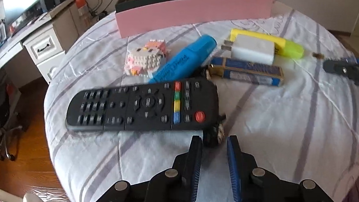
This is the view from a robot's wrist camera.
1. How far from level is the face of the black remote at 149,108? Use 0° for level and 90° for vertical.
11°
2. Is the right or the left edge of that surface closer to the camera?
right
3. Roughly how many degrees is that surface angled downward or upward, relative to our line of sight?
28° up
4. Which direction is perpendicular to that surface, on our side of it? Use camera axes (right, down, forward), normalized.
x=-0.18, y=-0.48, z=-0.86
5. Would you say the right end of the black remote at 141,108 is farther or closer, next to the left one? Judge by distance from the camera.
closer
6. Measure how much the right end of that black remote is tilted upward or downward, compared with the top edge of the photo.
4° up
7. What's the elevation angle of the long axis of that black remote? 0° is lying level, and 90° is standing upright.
3°
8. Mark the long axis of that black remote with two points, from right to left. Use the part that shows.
219,102 and 65,113
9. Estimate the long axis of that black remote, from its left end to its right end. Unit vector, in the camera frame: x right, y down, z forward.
x=0.98, y=-0.08, z=-0.16
